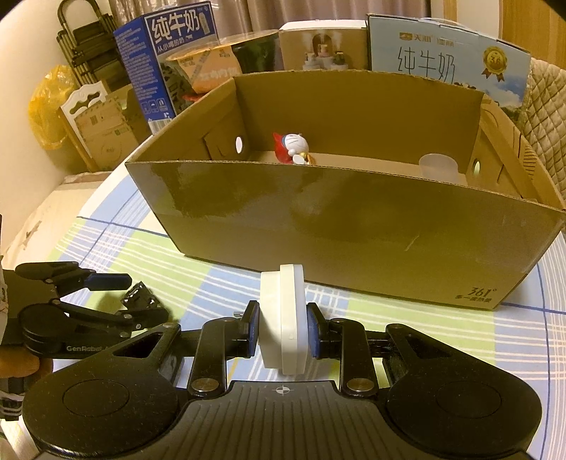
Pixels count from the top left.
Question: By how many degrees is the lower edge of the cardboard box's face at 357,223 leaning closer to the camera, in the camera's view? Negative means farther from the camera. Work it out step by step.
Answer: Normal (right, down, forward): (-0.31, 0.74, -0.59)
Result: -47

